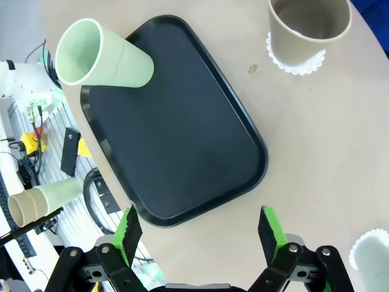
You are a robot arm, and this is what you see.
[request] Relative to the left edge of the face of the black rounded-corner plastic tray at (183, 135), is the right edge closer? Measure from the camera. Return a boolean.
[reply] true
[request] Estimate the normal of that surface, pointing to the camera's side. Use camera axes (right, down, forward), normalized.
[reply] (-0.28, 0.14, -0.95)
